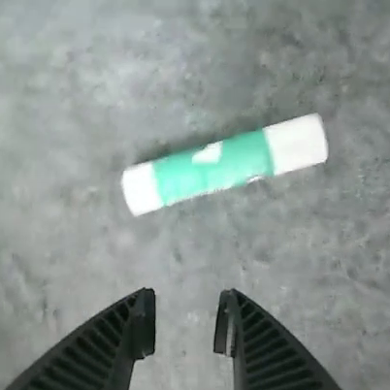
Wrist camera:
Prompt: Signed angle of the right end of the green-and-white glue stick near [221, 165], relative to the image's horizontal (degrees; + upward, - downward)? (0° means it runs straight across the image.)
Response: 16

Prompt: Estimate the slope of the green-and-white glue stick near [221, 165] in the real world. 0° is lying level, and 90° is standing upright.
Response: 0 degrees

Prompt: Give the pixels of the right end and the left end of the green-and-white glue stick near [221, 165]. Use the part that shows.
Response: [325, 134] and [123, 193]

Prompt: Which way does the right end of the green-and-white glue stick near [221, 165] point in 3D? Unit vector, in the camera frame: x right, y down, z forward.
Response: [0.96, -0.27, -0.12]

